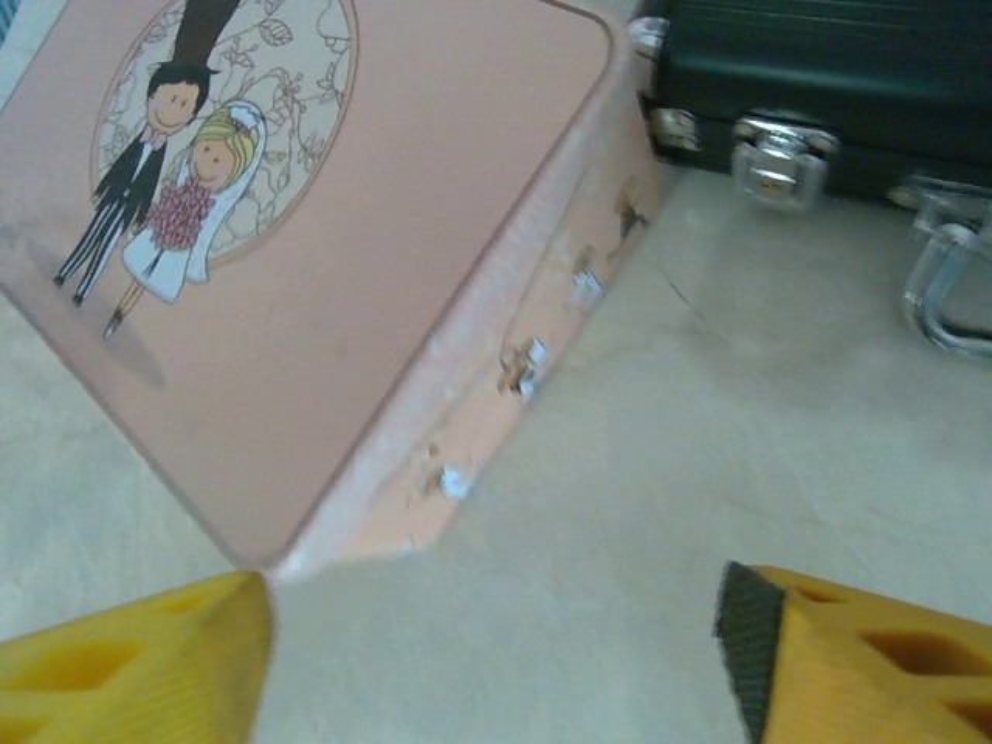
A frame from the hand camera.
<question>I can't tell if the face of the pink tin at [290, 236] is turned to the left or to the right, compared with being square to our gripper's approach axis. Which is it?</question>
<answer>To the left.</answer>
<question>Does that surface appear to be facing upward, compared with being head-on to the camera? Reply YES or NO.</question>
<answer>YES</answer>
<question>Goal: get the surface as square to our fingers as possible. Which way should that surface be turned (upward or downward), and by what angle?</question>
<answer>Turn it downward by 38 degrees.</answer>
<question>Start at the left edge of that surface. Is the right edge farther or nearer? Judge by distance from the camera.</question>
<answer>Nearer.</answer>
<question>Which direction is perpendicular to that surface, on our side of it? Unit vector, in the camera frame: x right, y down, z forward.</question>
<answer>[-0.36, -0.19, -0.91]</answer>
